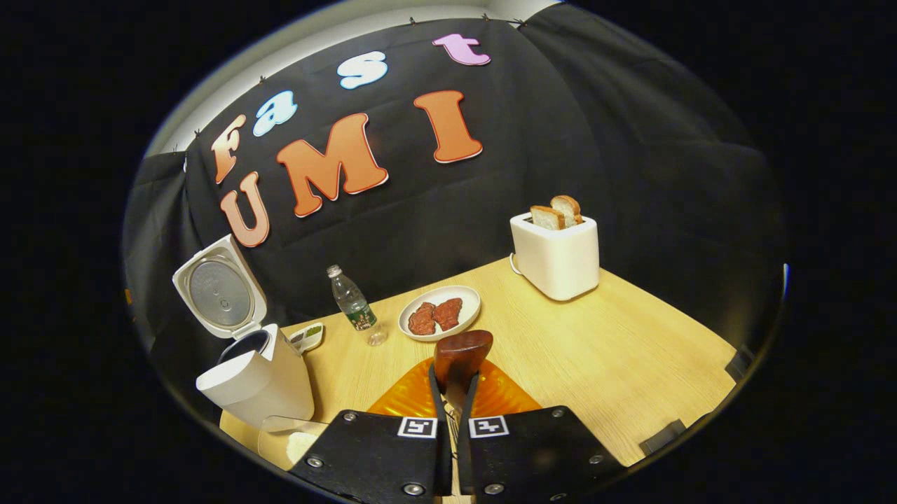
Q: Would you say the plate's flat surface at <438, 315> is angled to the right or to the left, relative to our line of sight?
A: left
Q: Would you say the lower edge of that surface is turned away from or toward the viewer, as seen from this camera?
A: toward
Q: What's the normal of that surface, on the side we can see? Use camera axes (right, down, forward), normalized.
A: x=-0.36, y=-0.87, z=-0.33
